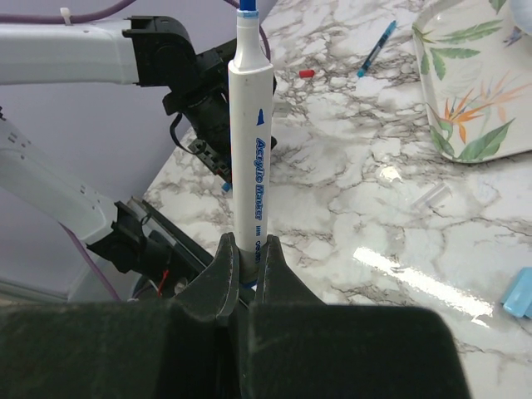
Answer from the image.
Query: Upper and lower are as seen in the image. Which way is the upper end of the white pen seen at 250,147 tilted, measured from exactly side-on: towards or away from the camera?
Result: Towards.
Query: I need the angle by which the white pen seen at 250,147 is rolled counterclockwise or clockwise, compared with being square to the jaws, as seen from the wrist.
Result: 2 deg clockwise.
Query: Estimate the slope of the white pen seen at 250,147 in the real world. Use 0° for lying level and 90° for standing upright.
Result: 48 deg.
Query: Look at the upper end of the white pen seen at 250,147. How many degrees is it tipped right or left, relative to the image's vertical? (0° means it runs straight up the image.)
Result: 0 deg.
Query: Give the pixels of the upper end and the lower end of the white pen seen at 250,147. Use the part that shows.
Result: 250,0 and 250,278
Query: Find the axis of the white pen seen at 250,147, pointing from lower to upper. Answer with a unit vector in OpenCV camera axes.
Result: x=0.03, y=-0.82, z=-0.58
